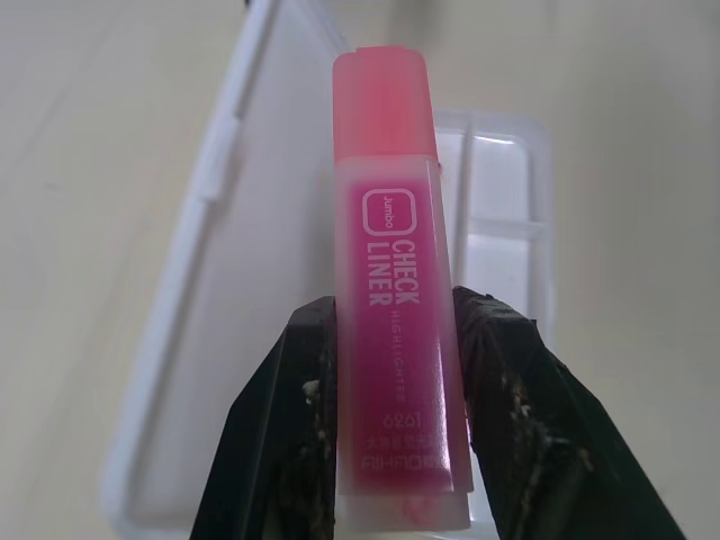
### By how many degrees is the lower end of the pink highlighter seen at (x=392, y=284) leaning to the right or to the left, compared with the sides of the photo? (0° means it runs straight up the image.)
Right by 3°.

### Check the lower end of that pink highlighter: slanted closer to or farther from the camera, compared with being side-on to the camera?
Closer.

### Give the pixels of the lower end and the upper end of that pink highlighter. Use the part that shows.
(x=405, y=530) and (x=378, y=47)

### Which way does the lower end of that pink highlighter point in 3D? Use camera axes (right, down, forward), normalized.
x=0.03, y=0.93, z=-0.35

